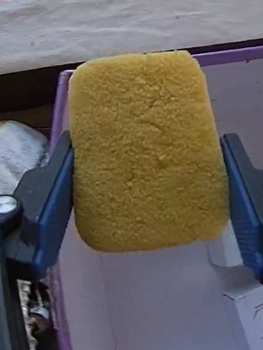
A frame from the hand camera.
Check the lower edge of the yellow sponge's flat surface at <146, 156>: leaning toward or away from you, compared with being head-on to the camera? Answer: toward me
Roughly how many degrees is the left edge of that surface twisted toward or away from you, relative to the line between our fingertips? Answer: toward me by 1°
